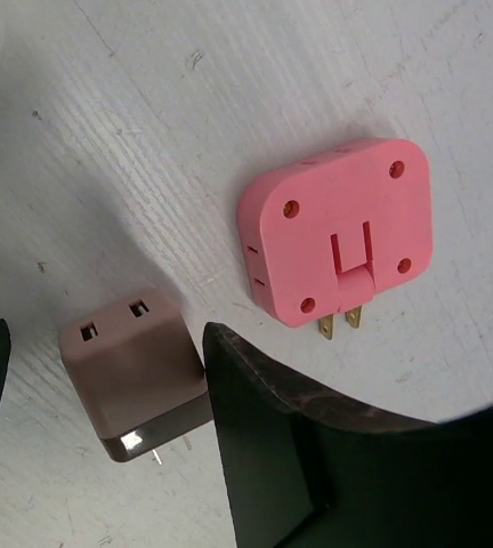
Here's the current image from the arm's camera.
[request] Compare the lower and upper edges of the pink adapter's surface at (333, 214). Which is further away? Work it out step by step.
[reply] Normal (right, down, forward): x=0.46, y=0.32, z=-0.83
Result: Lower
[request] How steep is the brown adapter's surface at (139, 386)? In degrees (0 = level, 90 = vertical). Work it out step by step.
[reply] Normal (right, down, forward): x=0.45, y=0.22, z=-0.86
Up: x=0.46, y=0.31, z=-0.83
Result: 6 degrees
